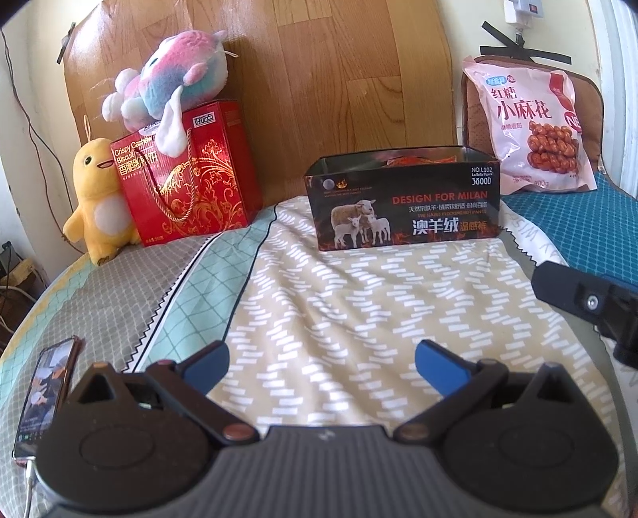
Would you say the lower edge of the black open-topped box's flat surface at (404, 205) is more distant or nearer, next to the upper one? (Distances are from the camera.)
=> More distant
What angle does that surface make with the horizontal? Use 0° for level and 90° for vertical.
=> 86 degrees
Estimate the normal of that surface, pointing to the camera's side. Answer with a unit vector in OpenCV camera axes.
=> (-0.13, 0.48, -0.87)
